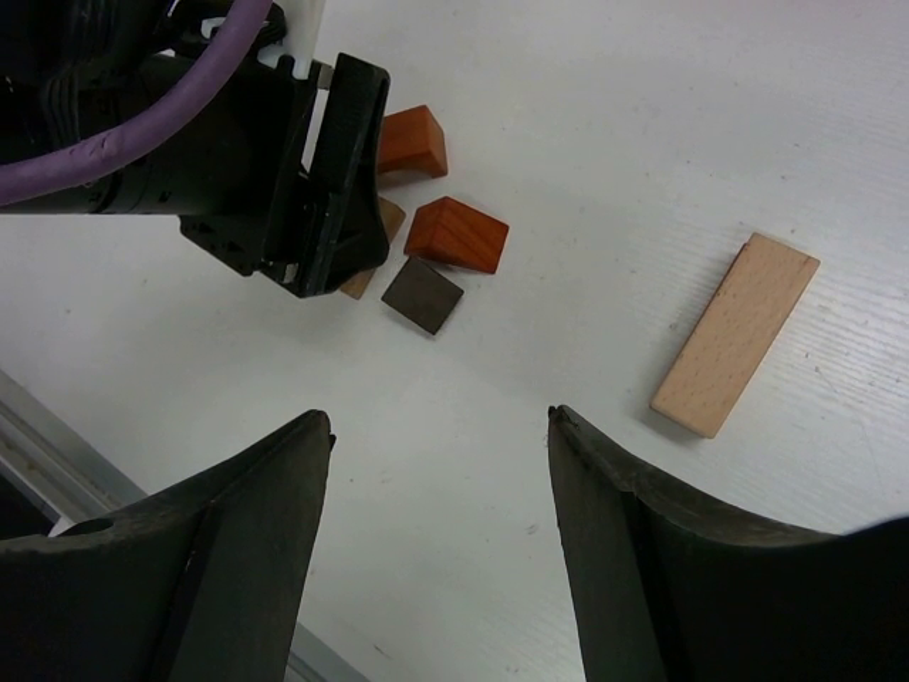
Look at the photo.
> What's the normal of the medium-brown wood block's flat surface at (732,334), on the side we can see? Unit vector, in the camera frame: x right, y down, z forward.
(-0.32, -0.16, -0.93)
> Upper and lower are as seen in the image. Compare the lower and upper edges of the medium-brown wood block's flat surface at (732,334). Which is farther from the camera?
The upper edge
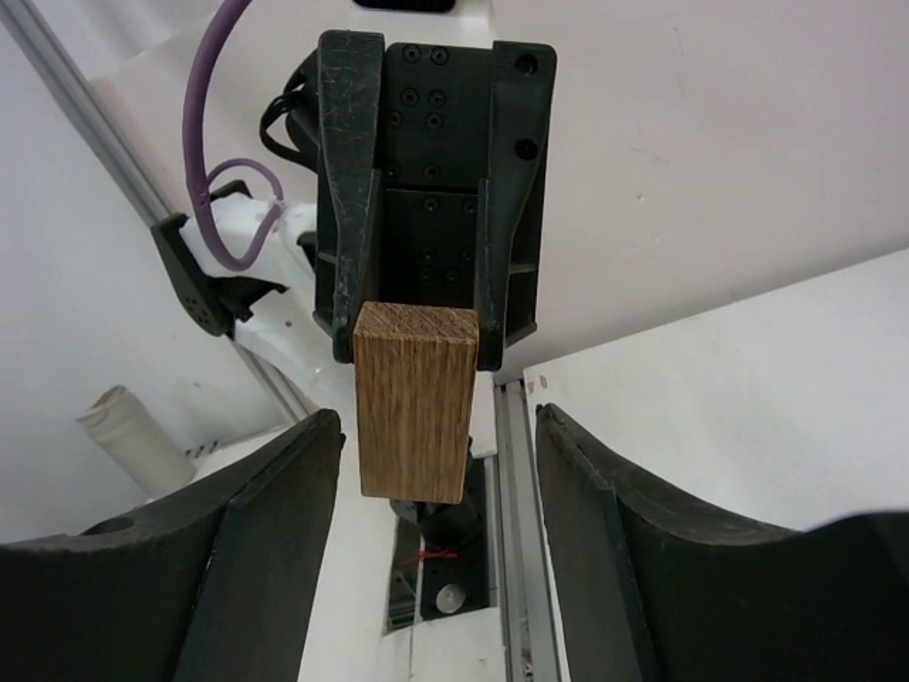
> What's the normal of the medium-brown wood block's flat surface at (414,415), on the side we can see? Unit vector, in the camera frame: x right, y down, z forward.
(-0.09, 0.50, -0.86)
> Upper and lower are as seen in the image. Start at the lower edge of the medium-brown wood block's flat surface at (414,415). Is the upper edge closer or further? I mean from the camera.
Closer
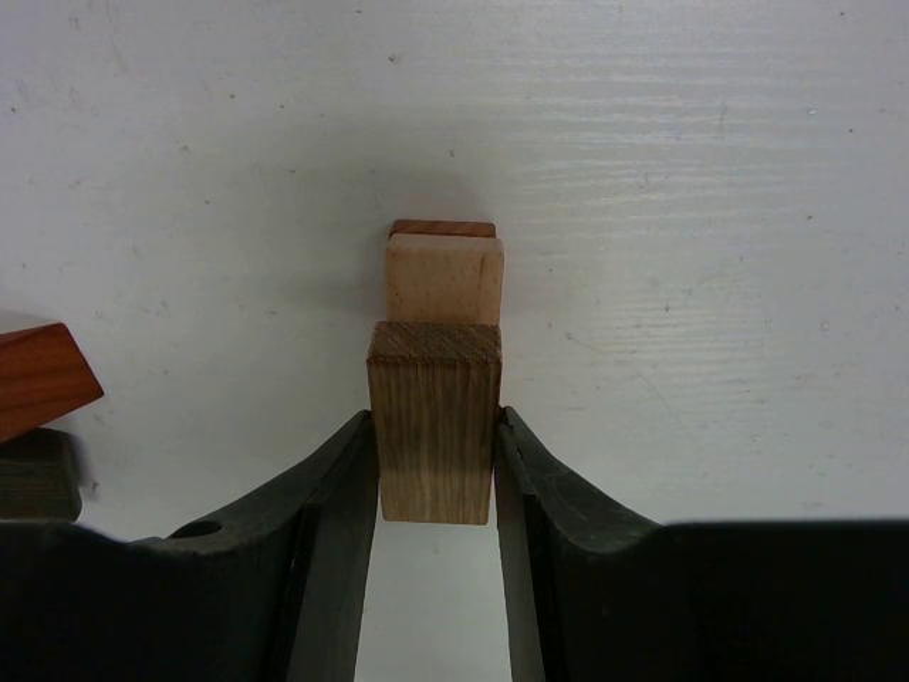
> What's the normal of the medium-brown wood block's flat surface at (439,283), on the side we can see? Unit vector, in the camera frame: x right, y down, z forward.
(-0.03, 0.31, -0.95)
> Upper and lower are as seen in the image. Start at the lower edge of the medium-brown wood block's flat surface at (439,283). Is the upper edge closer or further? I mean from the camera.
Closer
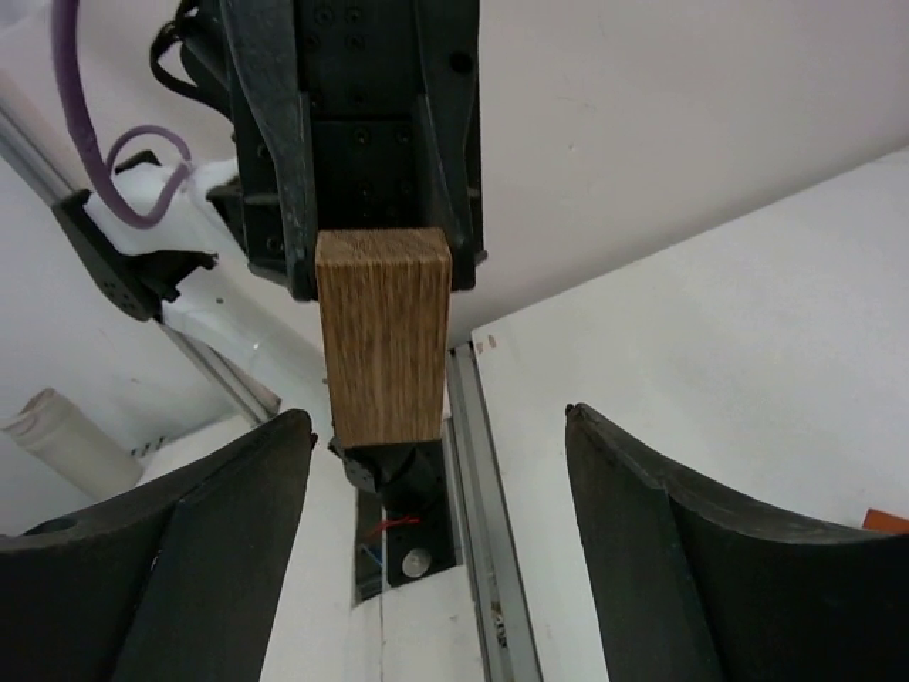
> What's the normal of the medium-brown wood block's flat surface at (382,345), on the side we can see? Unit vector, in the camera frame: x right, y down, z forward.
(0.10, 0.56, -0.82)
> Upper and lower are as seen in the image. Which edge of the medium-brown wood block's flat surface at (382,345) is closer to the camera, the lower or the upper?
The upper edge
